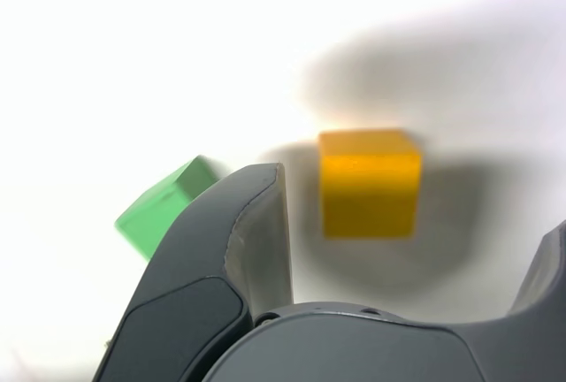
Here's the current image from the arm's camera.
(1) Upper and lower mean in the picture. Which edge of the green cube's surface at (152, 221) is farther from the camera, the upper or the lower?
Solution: Lower.
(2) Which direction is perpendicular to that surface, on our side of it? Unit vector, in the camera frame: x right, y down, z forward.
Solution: x=-0.07, y=0.38, z=-0.92
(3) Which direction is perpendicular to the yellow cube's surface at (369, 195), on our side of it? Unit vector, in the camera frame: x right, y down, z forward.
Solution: x=-0.07, y=0.43, z=-0.90
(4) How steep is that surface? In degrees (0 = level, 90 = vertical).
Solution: 2 degrees.
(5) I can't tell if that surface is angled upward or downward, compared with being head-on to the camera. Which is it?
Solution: Down.
